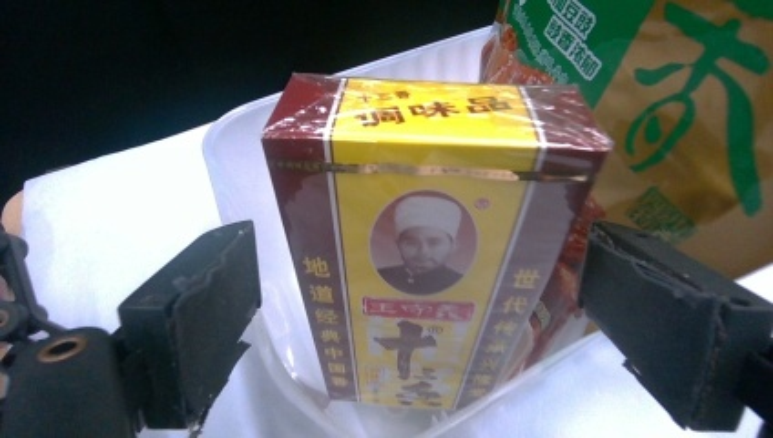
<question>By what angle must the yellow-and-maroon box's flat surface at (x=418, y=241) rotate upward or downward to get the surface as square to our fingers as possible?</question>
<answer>Turn it 25° up.</answer>
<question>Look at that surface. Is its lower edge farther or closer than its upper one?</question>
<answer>Farther.</answer>
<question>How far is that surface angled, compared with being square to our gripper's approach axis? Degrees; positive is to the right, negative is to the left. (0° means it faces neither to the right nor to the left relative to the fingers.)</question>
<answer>-4</answer>
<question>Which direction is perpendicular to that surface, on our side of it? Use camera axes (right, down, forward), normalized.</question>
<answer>(-0.06, 0.68, -0.73)</answer>
